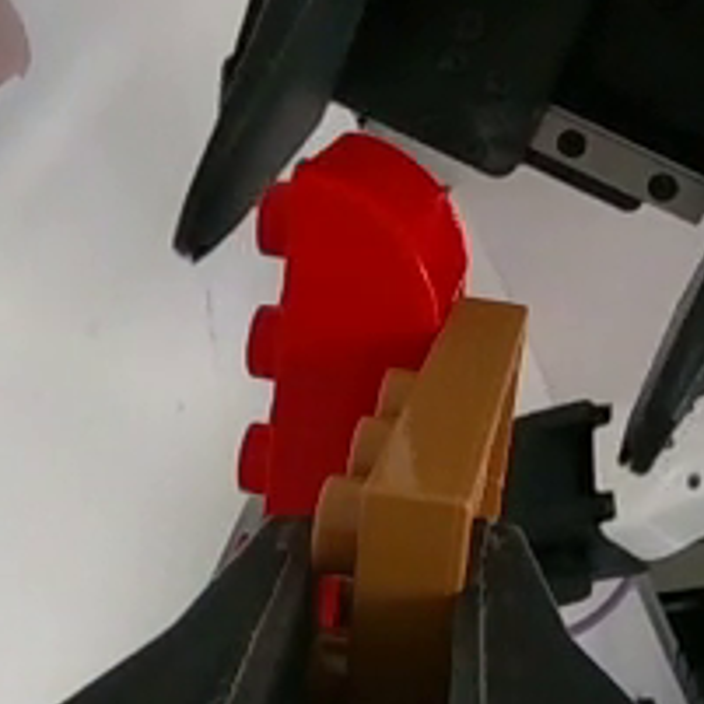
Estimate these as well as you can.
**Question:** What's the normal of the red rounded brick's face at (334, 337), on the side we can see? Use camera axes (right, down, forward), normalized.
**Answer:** [-0.26, 0.30, -0.92]

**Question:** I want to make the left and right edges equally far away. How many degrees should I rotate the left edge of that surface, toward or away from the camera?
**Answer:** turn it toward the camera by 16°

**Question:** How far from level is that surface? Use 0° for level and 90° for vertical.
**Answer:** 83°

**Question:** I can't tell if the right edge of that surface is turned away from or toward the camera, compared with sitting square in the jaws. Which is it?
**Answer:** toward

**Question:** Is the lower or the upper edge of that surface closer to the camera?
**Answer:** upper

